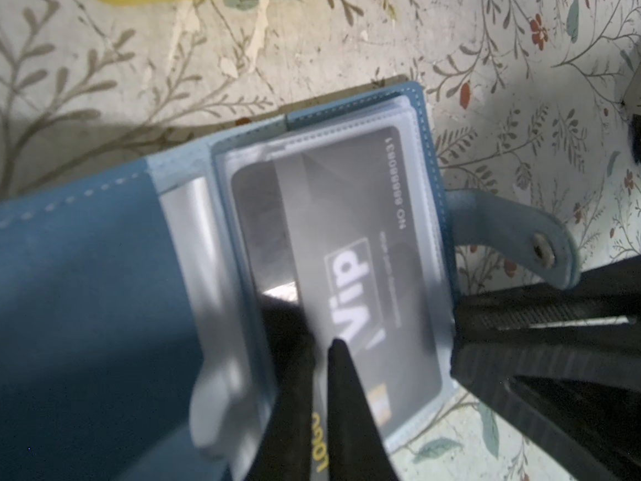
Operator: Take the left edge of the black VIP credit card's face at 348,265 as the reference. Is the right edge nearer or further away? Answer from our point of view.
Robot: Further away
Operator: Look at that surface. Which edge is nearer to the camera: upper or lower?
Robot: The upper edge
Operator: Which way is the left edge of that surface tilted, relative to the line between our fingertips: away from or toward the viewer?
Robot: Toward the viewer
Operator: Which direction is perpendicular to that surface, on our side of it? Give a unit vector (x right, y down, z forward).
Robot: (0.50, 0.18, -0.85)
